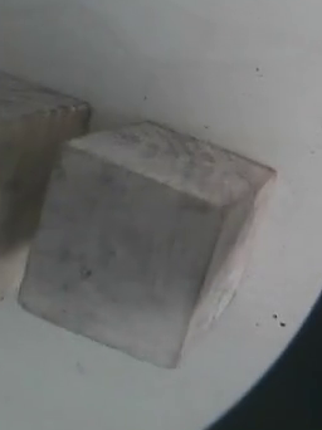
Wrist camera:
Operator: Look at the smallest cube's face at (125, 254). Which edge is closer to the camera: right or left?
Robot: the right edge
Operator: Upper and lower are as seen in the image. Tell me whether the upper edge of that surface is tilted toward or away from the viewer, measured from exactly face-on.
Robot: toward the viewer
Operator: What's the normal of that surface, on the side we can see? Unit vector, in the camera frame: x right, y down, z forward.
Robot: [-0.41, 0.27, -0.87]
